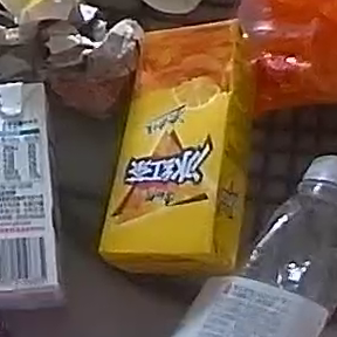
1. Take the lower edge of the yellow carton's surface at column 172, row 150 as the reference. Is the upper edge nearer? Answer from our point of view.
No.
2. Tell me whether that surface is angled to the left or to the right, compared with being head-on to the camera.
To the left.
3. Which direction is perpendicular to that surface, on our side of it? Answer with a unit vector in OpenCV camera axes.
[-0.36, -0.41, -0.84]
